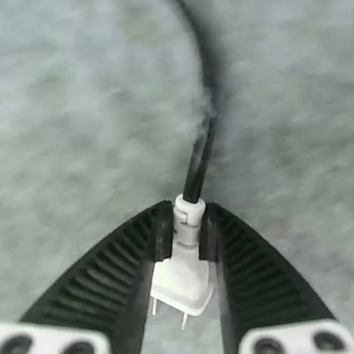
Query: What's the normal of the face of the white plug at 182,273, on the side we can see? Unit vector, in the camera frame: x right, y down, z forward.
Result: [-0.27, 0.44, -0.85]
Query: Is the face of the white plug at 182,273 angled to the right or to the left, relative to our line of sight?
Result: left
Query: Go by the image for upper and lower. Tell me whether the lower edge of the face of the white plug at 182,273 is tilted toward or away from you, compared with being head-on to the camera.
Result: away
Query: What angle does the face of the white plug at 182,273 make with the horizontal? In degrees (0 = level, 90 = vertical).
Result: 10°
